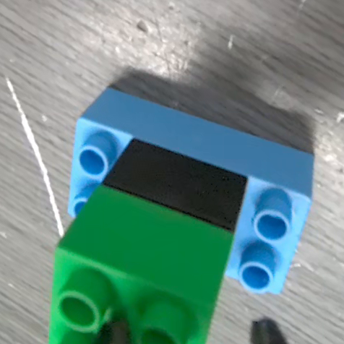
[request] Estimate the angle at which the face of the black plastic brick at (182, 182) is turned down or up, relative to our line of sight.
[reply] Up by 50 degrees
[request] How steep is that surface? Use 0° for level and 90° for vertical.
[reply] 88 degrees
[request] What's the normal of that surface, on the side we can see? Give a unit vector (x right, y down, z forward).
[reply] (0.17, -0.76, -0.63)
